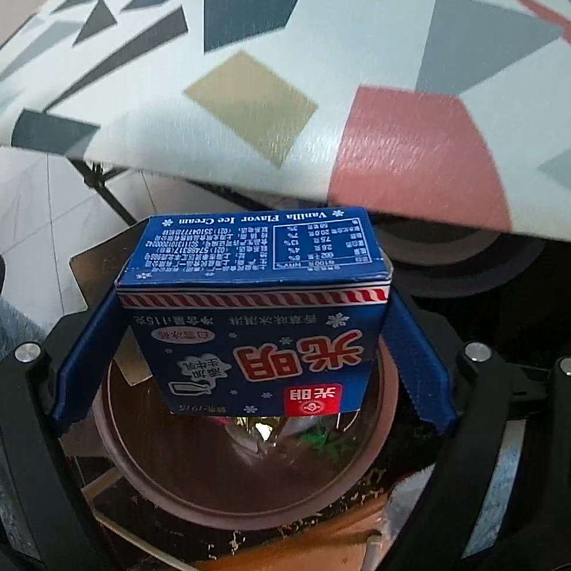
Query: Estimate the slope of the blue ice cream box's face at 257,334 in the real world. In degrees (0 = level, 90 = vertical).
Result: 59°
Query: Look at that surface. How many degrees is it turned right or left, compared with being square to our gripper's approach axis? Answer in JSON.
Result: {"direction": "left", "degrees": 2}
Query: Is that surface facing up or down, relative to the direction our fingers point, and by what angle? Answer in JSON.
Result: {"direction": "down", "degrees": 8}
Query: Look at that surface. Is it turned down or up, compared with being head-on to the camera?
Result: down
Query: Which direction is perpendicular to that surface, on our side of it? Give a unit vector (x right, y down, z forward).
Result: [0.04, 0.62, -0.79]
